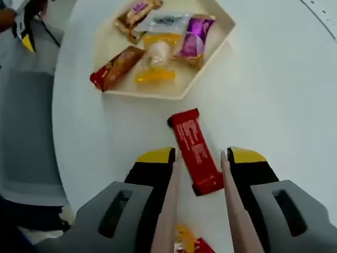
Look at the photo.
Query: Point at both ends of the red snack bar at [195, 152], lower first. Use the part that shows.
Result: [212, 192] and [180, 112]
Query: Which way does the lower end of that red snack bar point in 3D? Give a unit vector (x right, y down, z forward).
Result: (0.30, 0.94, -0.18)
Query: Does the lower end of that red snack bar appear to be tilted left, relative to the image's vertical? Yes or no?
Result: No.
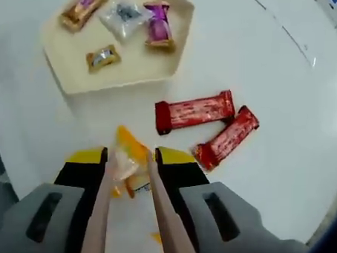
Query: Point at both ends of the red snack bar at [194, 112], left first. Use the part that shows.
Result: [155, 118] and [233, 104]
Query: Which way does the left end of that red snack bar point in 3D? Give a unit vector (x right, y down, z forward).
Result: (-0.98, 0.13, -0.13)
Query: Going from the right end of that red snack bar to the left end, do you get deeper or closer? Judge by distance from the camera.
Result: Closer.
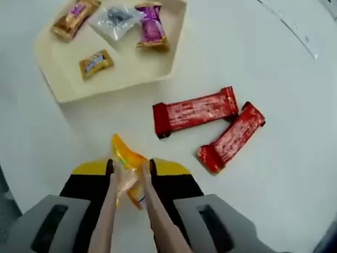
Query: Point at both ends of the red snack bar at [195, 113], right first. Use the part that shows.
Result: [236, 100] and [153, 123]
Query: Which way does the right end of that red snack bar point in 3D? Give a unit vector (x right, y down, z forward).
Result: (0.97, -0.23, 0.10)
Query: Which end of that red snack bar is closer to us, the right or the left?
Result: Left.
